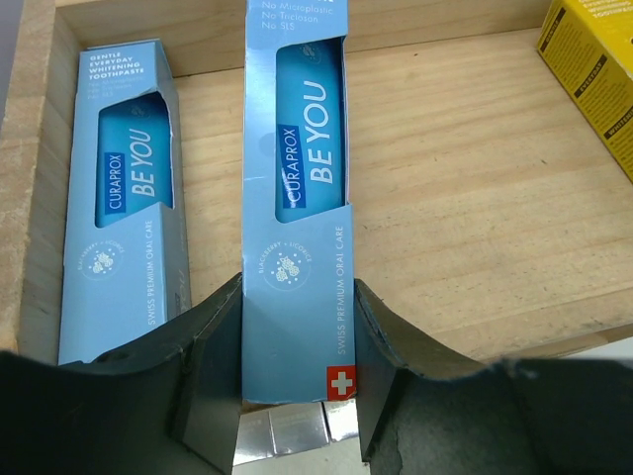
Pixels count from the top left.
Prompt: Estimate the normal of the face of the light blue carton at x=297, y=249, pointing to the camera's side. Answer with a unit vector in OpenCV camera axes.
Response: (0.15, -0.16, -0.98)

